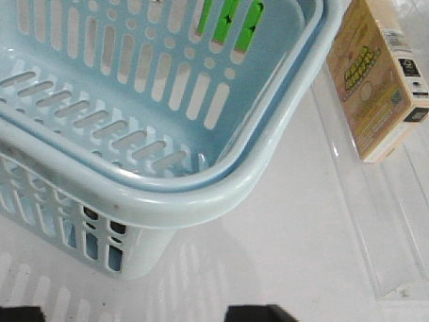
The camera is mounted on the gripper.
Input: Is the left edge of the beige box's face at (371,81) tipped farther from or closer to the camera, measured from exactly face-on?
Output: farther from the camera
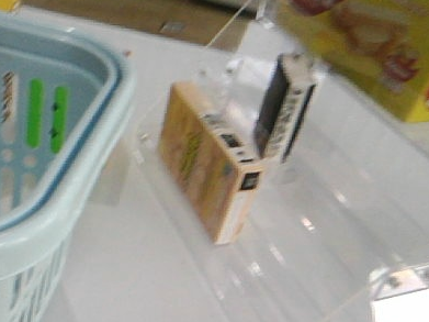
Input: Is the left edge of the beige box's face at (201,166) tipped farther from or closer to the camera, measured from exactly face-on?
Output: farther from the camera
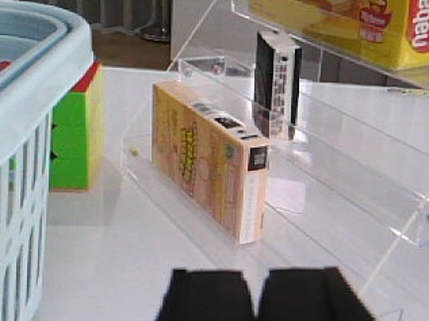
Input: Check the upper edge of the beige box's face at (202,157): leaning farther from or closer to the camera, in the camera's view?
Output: closer to the camera
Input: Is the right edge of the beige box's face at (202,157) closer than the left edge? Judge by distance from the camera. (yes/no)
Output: yes
